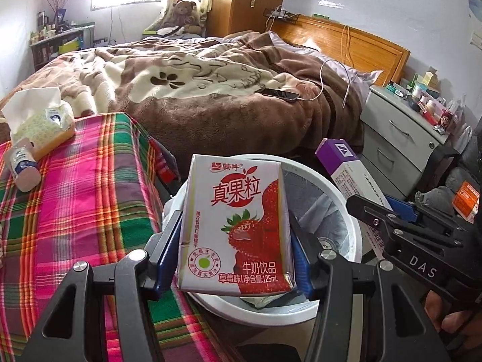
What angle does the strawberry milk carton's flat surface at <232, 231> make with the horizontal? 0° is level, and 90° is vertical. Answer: 16 deg
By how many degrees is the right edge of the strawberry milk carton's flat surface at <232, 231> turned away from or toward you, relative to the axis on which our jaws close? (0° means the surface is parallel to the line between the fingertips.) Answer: Away from me by 3 deg
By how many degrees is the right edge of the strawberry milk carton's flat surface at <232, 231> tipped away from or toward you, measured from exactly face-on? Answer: Away from me by 4 deg
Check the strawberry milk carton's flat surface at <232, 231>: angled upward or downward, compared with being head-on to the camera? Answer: Upward
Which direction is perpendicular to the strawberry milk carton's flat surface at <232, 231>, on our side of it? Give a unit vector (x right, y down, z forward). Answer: x=0.10, y=-0.46, z=-0.88
